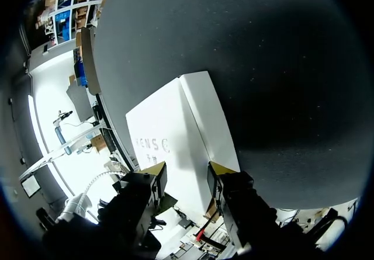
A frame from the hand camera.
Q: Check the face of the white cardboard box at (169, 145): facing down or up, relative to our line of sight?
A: down
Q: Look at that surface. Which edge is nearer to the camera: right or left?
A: right
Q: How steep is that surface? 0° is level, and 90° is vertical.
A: 10 degrees
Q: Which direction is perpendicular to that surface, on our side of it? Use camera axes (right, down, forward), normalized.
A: [-0.70, 0.26, -0.66]
